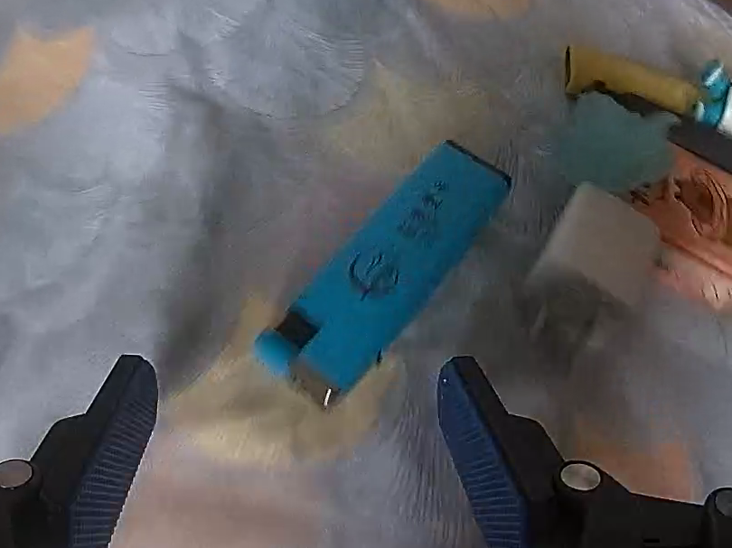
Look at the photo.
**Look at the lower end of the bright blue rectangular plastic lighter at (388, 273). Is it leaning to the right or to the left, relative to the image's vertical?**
to the left

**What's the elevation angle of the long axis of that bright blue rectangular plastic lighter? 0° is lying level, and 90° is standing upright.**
1°

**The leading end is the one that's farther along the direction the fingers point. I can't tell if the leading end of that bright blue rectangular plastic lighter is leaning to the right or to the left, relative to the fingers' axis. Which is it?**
to the right

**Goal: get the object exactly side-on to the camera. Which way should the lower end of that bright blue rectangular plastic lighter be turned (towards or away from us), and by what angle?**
turn it away from us by 28°

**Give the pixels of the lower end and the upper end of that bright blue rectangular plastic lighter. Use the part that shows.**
(289, 387) and (482, 154)

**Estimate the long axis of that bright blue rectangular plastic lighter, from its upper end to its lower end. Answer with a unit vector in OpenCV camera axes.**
x=-0.59, y=0.69, z=-0.42

